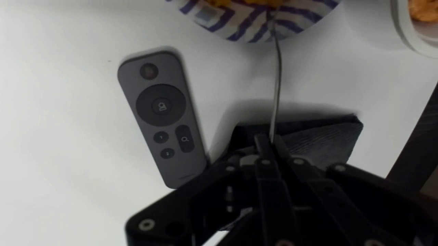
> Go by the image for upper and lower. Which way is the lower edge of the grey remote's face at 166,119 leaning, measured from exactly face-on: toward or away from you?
Away.
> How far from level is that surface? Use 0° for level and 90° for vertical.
0°.
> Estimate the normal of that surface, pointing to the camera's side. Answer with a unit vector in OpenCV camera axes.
[0.25, 0.55, -0.80]
